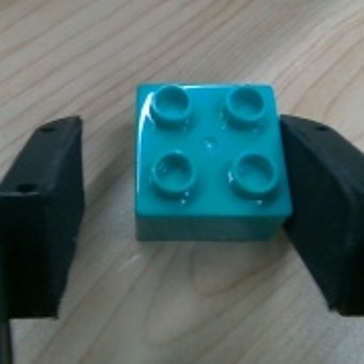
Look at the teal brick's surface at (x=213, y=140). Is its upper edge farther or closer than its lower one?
farther
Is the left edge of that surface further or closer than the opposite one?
closer
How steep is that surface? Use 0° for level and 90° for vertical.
2°
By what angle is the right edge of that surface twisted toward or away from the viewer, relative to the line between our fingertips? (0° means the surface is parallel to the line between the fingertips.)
1° away from the viewer
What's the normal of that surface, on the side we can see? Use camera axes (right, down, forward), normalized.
[0.10, -0.35, -0.93]
